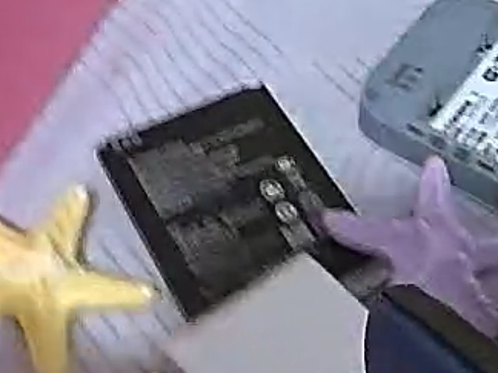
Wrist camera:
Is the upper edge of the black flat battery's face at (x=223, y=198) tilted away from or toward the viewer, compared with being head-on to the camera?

Away

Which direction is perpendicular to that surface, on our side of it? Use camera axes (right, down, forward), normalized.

(-0.01, -0.63, -0.77)

